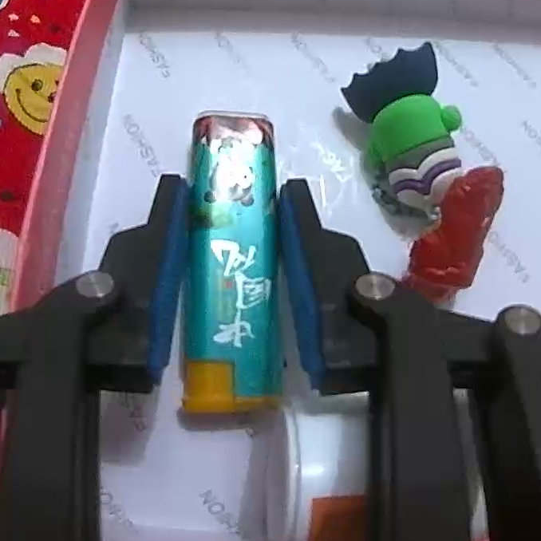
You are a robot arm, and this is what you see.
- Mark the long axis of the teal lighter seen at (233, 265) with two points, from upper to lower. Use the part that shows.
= (237, 112) and (230, 415)
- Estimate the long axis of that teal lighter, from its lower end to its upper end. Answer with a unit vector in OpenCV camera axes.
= [-0.01, -0.97, 0.22]
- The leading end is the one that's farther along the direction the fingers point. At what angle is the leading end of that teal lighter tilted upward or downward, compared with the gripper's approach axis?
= Upward by 38°.
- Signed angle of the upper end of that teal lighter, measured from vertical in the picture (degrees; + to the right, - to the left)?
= 1
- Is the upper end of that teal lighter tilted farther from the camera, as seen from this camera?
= Yes.
